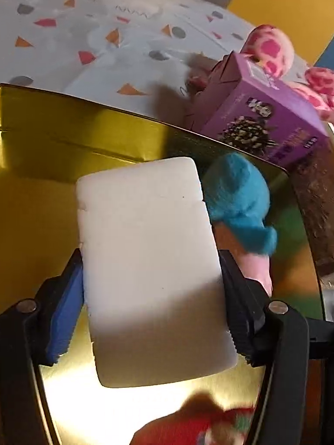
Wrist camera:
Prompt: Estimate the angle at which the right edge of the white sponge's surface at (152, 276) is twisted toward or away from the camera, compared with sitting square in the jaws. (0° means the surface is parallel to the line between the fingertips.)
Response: 6 degrees toward

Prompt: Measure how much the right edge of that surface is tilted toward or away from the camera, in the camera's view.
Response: 5 degrees toward

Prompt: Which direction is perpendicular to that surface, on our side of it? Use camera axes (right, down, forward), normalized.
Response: [-0.03, -0.30, -0.95]

